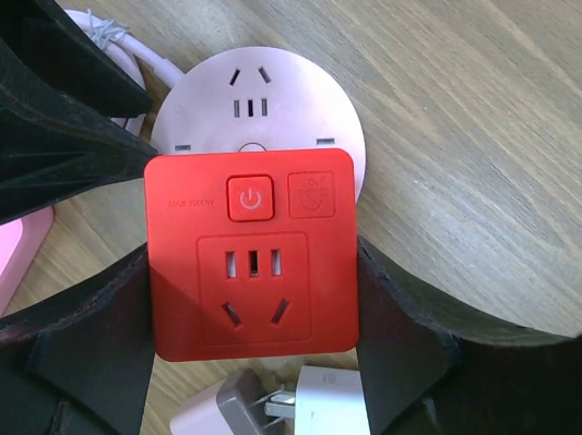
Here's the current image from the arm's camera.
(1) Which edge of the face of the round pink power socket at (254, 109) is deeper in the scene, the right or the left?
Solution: Left.
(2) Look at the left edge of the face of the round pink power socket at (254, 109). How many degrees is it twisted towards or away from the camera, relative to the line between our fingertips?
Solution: 11 degrees away.
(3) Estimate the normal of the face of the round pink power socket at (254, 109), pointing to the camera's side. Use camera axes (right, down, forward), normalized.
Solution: x=-0.15, y=0.12, z=-0.98
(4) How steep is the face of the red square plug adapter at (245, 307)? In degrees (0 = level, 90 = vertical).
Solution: 13 degrees.
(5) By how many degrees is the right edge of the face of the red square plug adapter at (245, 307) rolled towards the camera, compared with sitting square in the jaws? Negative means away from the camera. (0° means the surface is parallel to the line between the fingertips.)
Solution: -2
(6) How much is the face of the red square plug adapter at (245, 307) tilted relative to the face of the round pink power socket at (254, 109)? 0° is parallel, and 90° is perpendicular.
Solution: 13 degrees.
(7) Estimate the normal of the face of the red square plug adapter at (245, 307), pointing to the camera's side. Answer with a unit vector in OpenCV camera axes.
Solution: x=0.07, y=0.06, z=-1.00
